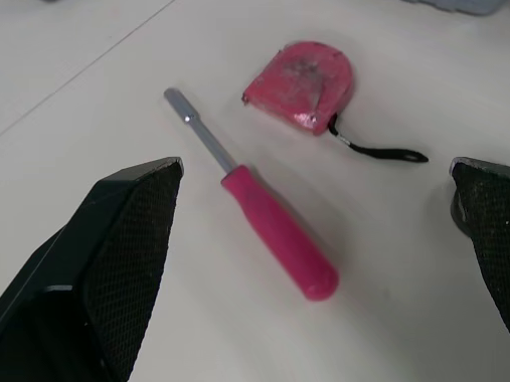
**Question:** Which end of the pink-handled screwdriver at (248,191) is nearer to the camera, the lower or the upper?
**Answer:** The lower end

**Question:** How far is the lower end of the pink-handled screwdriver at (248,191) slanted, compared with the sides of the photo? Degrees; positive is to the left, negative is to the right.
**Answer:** -38

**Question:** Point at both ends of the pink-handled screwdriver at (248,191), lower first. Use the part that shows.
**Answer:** (330,296) and (169,88)

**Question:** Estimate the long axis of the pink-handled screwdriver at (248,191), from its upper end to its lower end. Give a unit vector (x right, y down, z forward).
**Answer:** [0.52, 0.65, -0.55]

